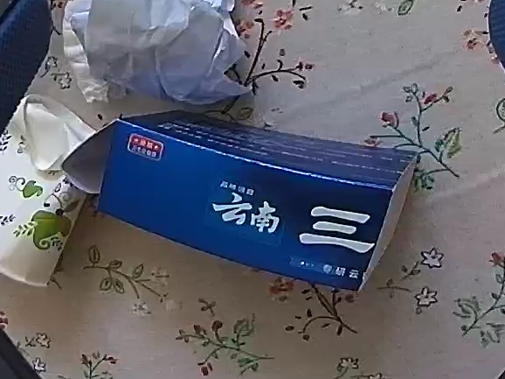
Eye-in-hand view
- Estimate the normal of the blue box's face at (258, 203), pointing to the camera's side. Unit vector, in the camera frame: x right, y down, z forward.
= [-0.30, 0.09, -0.95]
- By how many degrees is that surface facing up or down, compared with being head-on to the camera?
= Down by 7 degrees
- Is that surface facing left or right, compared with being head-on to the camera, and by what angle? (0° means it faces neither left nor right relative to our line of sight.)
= Left by 17 degrees
